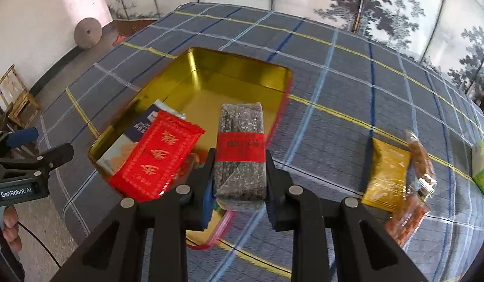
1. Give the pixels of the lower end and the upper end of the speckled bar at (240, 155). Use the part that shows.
(239, 209) and (241, 102)
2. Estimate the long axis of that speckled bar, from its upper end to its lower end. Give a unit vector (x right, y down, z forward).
[-0.02, 0.89, -0.46]
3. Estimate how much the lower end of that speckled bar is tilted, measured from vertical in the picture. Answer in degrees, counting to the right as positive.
-1
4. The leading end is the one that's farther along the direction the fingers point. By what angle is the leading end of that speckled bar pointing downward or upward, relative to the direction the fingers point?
Upward by 37°
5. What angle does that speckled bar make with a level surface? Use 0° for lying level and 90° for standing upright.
4°
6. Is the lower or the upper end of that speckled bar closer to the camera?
The lower end
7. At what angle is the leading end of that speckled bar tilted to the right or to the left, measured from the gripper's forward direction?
To the right by 2°
